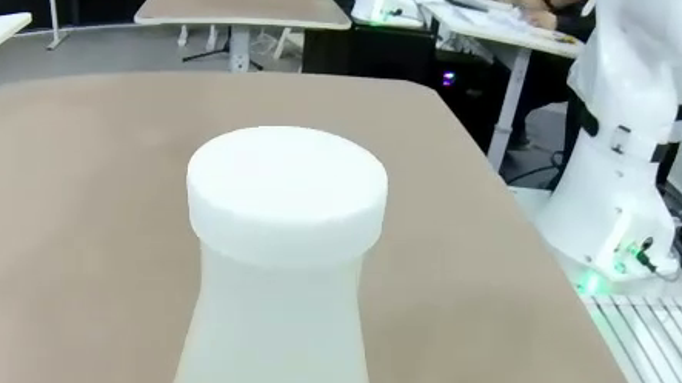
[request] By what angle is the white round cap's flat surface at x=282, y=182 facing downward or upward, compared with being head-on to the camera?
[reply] Upward by 57°
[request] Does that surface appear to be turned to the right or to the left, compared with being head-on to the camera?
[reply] To the right
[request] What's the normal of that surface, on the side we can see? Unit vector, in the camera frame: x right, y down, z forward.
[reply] (0.15, -0.83, -0.54)
